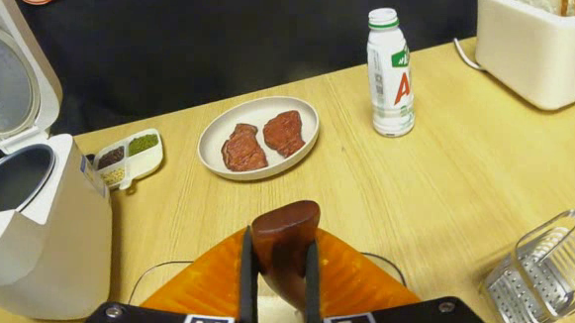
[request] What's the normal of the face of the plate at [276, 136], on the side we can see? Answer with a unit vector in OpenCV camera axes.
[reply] x=-0.28, y=-0.66, z=-0.70
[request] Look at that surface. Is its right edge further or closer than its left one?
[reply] closer
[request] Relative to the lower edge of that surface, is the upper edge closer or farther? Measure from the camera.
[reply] farther
